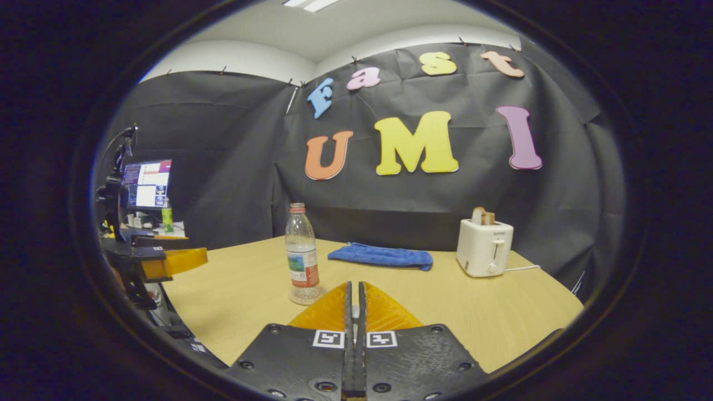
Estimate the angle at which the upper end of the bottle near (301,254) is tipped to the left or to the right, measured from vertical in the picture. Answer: 7 degrees left
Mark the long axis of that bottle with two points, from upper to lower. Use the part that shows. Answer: (297,202) and (310,304)
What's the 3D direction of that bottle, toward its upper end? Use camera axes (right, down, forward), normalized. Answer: (-0.06, -0.99, 0.10)
